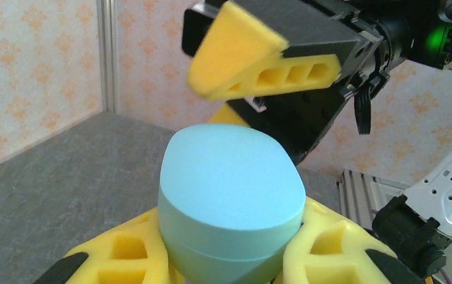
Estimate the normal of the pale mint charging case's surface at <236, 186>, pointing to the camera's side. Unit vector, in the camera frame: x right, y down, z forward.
x=0.11, y=-0.86, z=-0.50
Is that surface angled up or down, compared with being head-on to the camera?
Up
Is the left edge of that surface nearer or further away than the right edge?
Nearer
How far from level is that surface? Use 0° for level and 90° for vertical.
1 deg
